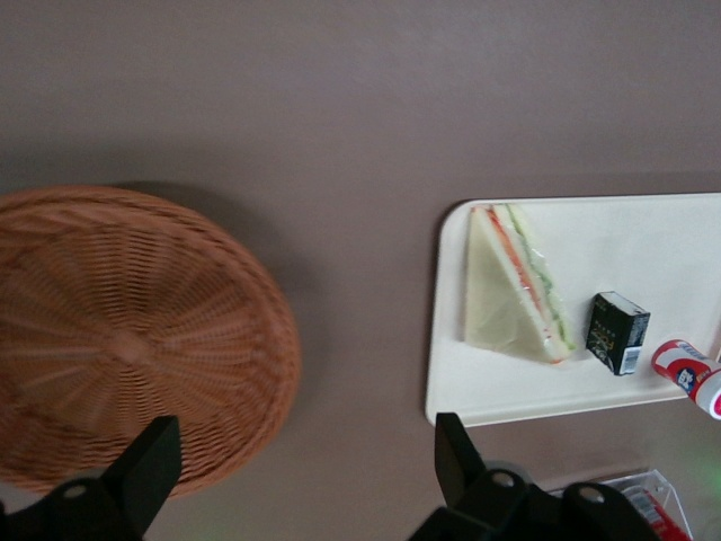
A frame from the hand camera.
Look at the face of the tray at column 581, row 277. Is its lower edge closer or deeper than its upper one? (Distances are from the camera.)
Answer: deeper
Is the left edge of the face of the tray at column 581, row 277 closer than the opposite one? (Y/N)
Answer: Y
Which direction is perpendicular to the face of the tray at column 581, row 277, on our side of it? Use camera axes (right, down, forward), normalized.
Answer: [0.19, 0.38, -0.91]
